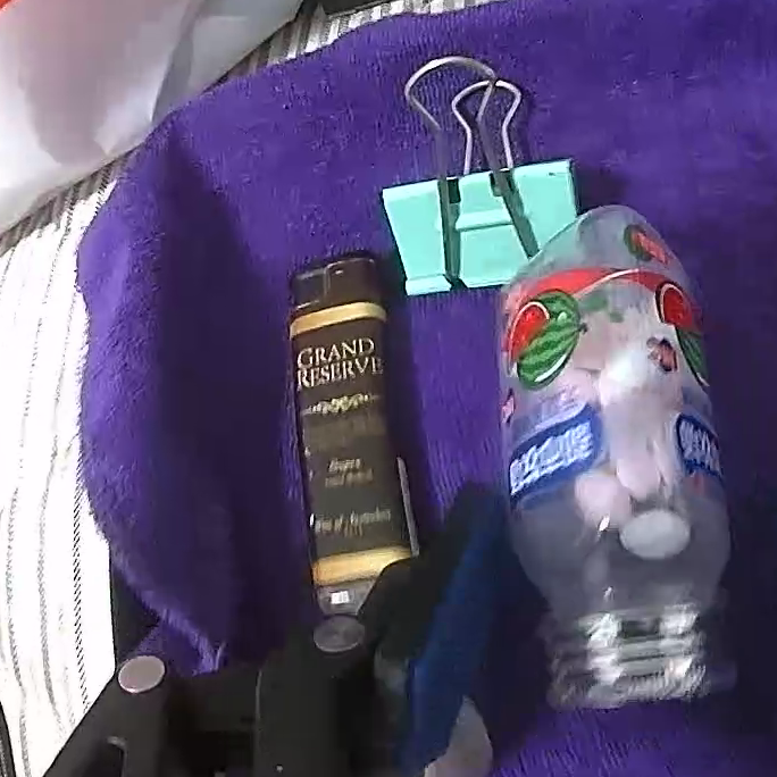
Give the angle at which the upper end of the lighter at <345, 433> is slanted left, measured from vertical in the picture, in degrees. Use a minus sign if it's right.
6
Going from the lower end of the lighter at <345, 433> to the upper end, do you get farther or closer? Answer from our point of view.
farther
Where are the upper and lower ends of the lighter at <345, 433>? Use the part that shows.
<333, 253> and <372, 611>
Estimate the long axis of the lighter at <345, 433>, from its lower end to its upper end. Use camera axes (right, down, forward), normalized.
x=-0.11, y=-0.89, z=0.44
